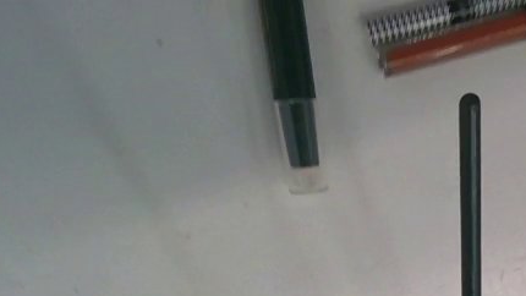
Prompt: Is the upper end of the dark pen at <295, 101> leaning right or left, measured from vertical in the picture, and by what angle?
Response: left by 7°

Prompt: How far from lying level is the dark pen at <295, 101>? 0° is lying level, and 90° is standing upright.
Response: 3°

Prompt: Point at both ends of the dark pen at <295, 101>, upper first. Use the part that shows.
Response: <283, 0> and <306, 192>

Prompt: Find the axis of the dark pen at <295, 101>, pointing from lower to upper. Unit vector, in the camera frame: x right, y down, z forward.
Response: x=-0.09, y=-0.99, z=-0.08

